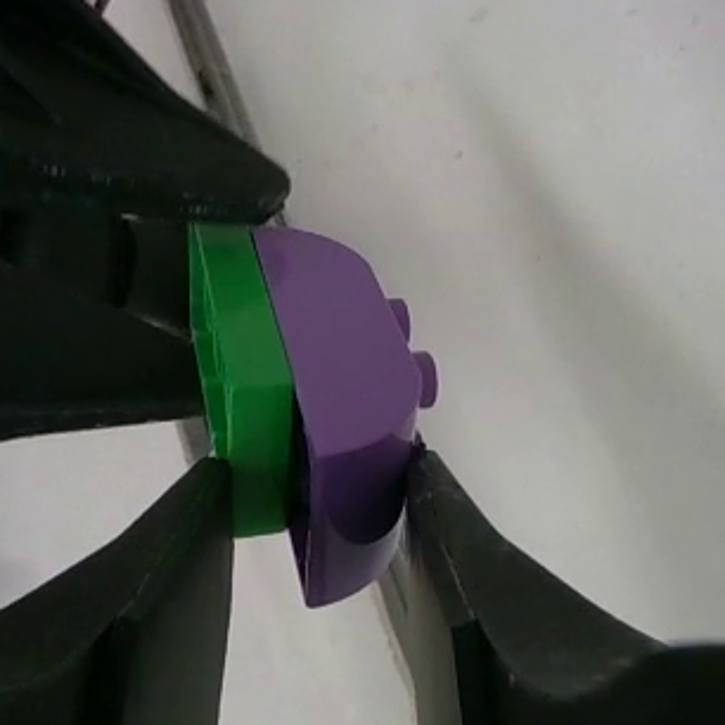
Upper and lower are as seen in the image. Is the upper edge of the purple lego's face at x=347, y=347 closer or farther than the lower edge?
farther

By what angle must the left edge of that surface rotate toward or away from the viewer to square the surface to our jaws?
turn it 3 deg away from the viewer

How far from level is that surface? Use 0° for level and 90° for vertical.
65 deg

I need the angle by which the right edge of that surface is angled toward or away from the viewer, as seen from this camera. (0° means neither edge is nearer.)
4 deg away

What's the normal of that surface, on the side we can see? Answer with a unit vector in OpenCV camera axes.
x=0.05, y=-0.78, z=-0.62

